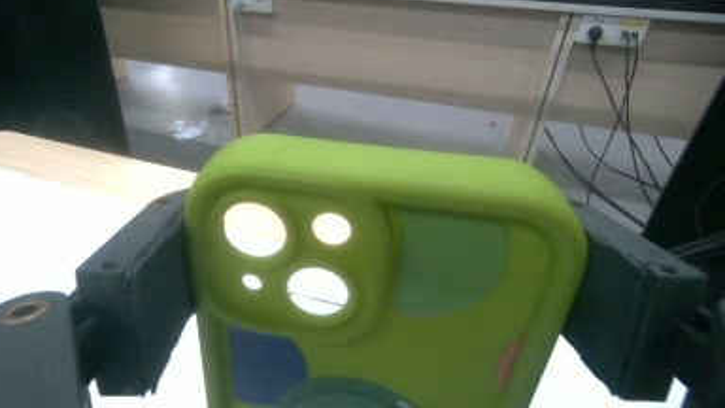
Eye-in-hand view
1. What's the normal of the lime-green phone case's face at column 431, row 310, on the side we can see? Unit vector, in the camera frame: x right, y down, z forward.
(-0.03, 0.38, -0.92)
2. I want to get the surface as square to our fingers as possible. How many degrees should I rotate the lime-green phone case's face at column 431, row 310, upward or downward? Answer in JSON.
{"turn": "up", "degrees": 2}
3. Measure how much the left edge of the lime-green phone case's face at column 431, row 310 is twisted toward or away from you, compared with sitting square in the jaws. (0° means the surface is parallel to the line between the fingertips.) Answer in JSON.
{"direction": "away", "degrees": 7}
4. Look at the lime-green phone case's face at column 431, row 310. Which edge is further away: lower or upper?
lower
